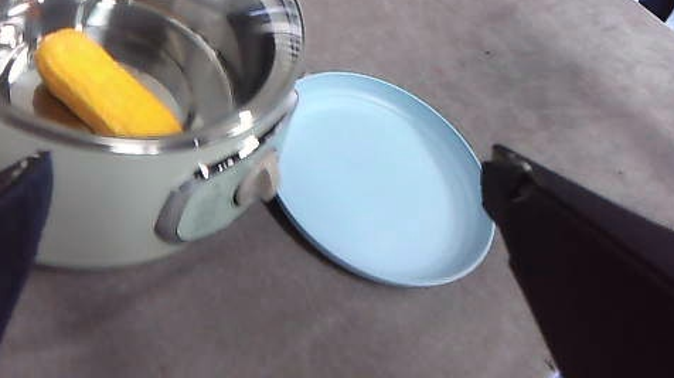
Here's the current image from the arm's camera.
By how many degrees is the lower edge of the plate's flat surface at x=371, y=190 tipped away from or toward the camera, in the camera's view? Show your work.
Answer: Normal (right, down, forward): [0.35, -0.55, -0.76]
Result: toward the camera by 37 degrees
